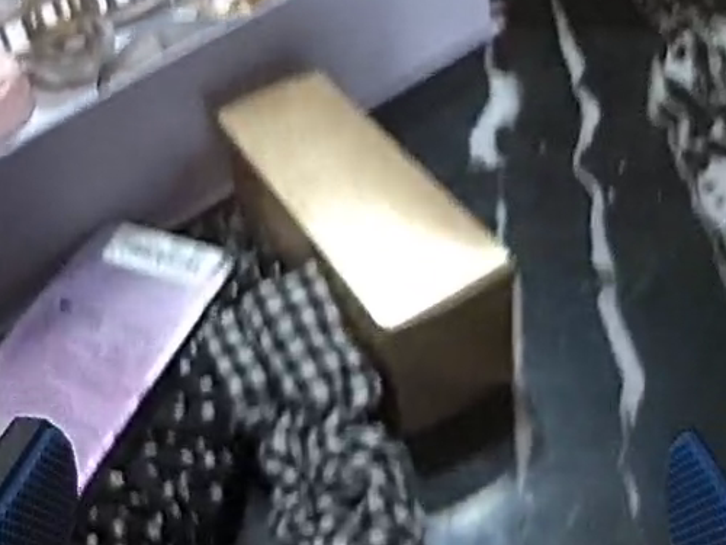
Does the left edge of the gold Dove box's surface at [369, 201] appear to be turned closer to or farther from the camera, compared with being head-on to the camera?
farther
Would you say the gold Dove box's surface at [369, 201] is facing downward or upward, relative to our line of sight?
up
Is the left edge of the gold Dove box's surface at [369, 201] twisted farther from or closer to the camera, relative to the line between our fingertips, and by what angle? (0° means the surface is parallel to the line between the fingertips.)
farther by 8°
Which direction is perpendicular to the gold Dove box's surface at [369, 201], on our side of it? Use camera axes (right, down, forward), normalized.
[-0.14, -0.68, -0.72]
